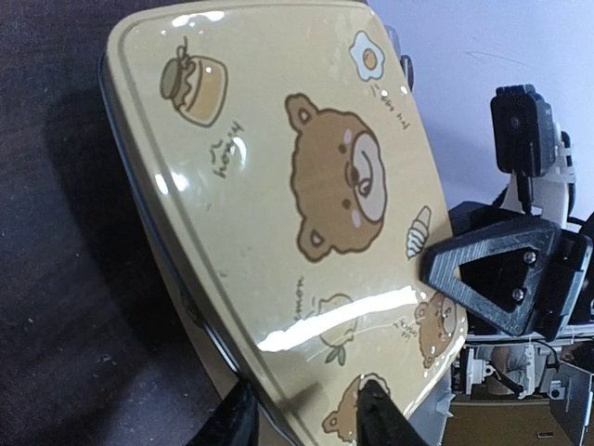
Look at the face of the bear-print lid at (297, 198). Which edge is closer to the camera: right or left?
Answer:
the left edge
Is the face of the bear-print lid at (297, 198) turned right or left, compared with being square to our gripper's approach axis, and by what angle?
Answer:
right by 42°
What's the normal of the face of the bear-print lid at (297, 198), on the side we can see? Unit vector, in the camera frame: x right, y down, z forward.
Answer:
[0.60, -0.05, -0.80]
